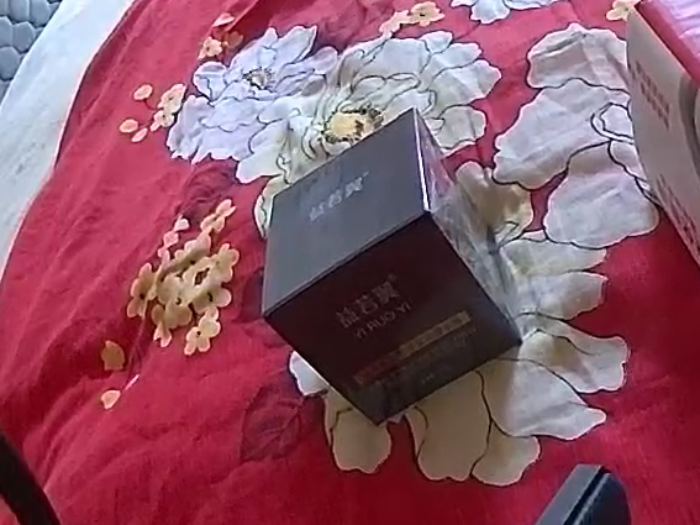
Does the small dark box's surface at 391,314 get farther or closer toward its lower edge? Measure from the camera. Farther.
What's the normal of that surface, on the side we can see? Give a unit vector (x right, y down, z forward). [0.01, 0.58, -0.81]
